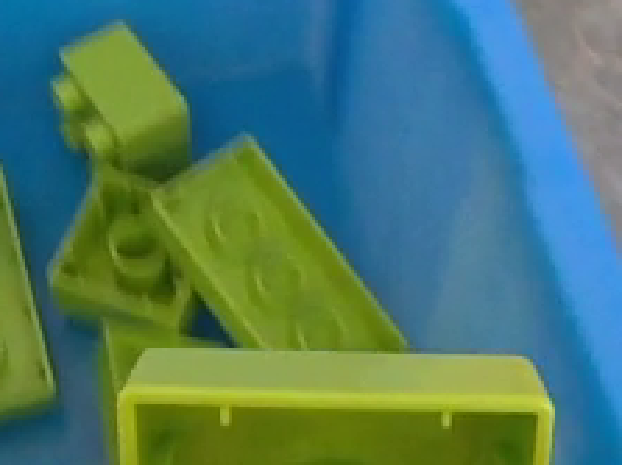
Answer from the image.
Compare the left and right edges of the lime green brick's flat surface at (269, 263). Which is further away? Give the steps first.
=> Normal (right, down, forward): x=0.28, y=-0.34, z=-0.90
Result: The right edge.
